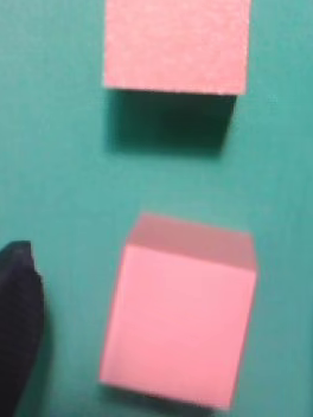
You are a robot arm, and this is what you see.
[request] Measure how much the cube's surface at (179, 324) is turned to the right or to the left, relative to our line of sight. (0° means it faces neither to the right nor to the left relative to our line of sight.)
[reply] 4° to the left
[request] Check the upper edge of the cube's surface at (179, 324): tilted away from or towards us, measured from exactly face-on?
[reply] towards us
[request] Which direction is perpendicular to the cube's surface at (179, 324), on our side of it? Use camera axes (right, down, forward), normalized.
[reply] (-0.10, 0.19, -0.98)
